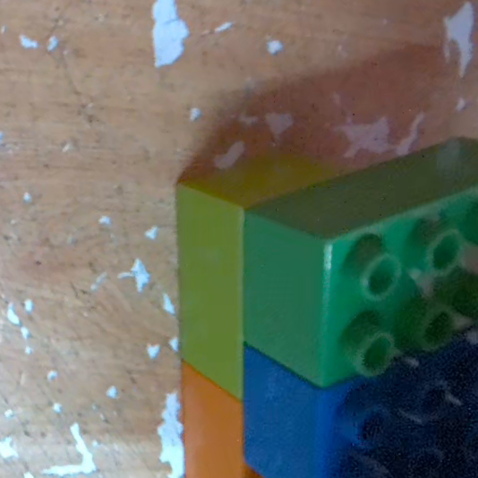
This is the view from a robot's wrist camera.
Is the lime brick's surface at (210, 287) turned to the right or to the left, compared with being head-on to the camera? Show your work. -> Normal (right, down, forward): (-0.66, 0.29, -0.69)
Result: to the left
